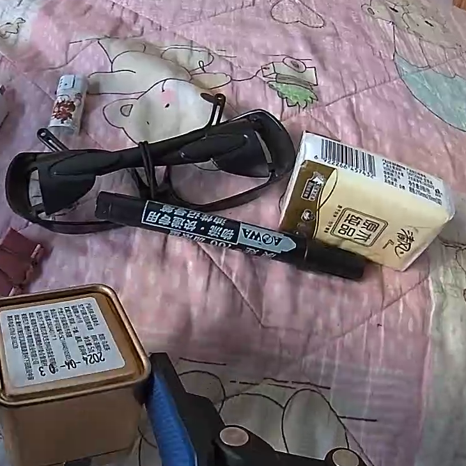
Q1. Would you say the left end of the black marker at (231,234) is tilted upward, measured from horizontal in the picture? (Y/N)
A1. Y

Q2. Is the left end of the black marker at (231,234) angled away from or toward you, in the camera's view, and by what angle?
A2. 6° toward

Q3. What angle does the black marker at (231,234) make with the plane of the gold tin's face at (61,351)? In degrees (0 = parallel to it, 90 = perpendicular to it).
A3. 3°

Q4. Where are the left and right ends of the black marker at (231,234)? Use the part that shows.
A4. (95,203) and (363,271)

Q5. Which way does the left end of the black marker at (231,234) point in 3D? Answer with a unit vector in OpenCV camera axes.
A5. x=-0.97, y=-0.23, z=-0.10

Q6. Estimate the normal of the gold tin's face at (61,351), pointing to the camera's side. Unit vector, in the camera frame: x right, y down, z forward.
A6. x=0.20, y=-0.86, z=-0.47

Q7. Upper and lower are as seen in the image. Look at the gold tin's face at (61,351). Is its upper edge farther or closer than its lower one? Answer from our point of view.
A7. Farther

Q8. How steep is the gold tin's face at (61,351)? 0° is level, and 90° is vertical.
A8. 33°

